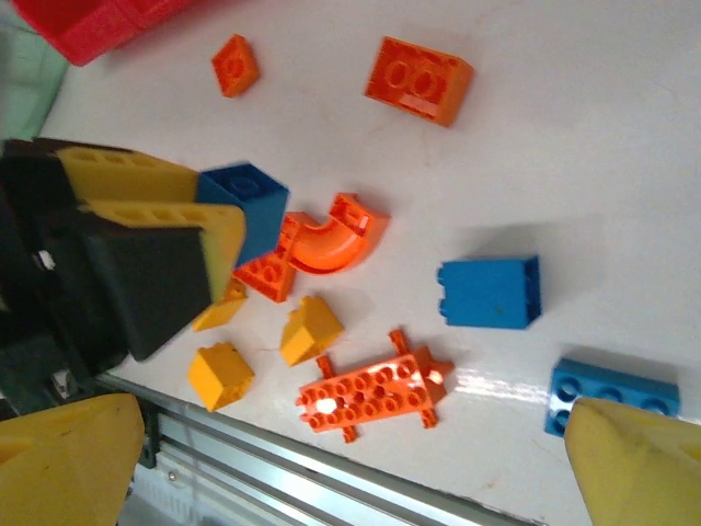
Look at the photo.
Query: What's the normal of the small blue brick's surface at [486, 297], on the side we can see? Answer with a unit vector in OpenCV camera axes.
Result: x=-0.59, y=0.08, z=-0.81
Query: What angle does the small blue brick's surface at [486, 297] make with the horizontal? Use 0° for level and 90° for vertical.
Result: 1°.
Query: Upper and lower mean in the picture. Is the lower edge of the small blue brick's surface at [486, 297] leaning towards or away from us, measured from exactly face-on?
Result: Away from us.
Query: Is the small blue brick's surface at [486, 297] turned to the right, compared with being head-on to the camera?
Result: No.
